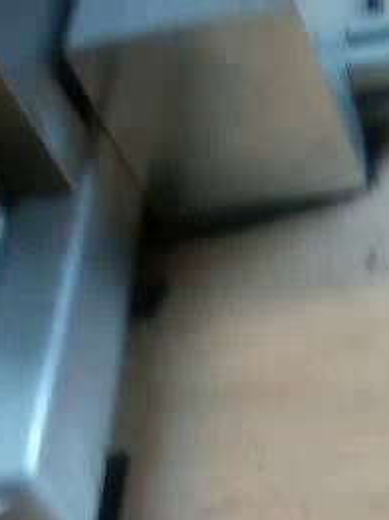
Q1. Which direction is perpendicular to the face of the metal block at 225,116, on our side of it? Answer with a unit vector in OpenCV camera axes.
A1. (-0.03, 0.67, -0.74)

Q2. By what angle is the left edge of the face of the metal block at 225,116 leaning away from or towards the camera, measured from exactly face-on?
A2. away from the camera by 1 degree

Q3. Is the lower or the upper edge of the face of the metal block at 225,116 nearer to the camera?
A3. the upper edge

